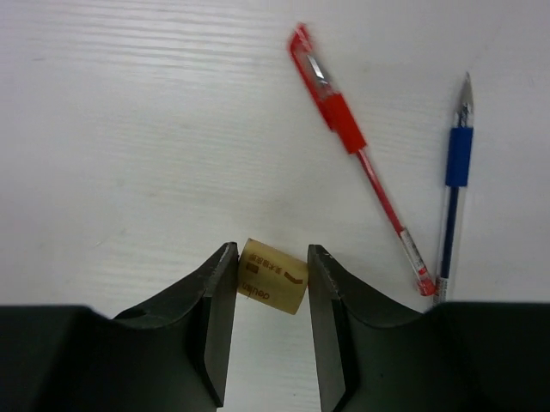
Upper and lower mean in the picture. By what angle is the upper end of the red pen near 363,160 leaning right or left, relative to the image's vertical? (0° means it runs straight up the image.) left by 29 degrees
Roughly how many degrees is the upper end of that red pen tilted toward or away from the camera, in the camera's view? toward by 10 degrees
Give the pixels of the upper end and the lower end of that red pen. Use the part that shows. 290,30 and 434,293
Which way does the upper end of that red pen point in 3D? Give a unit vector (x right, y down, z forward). [-0.51, -0.85, -0.14]
